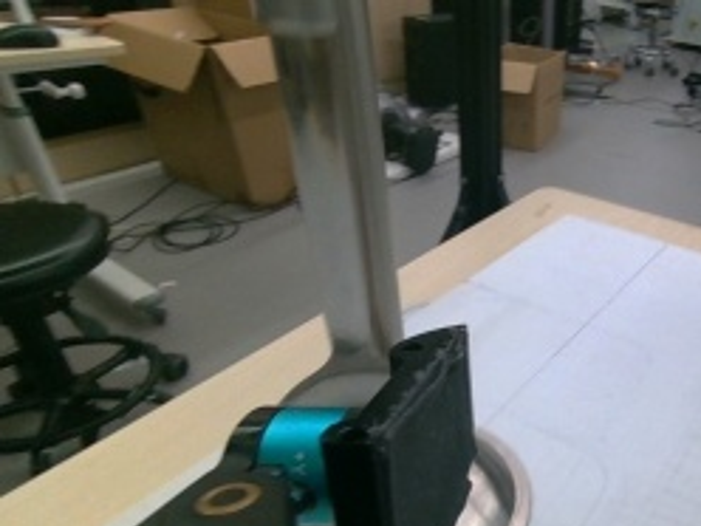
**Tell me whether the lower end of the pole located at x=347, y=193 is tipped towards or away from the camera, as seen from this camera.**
Away from the camera

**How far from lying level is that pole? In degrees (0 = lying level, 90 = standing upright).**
88 deg

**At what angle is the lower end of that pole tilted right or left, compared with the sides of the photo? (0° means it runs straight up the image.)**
10 deg right

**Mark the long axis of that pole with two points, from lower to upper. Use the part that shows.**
x=376, y=361 and x=313, y=0

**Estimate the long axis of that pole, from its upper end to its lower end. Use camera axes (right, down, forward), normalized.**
[0.14, 0.87, 0.47]

